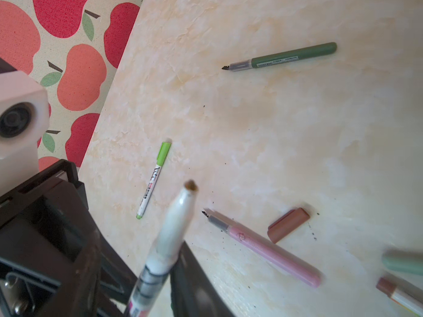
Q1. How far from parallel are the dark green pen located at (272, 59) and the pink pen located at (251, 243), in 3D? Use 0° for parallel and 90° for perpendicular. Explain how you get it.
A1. Ends: left (222, 69); right (336, 47)
Axis, right to left (right, down, forward): x=-0.83, y=-0.14, z=0.54
Other ends: right (320, 284); left (201, 213)
Other axis, left to right: x=0.81, y=0.25, z=-0.52
Result: 7 deg.

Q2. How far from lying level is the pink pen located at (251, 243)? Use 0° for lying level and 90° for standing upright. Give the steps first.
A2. Ends: left (201, 213); right (320, 284)
Axis, right to left (right, down, forward): x=-0.81, y=-0.25, z=0.52
Up: x=-0.52, y=-0.15, z=-0.84
Result: 1 deg.

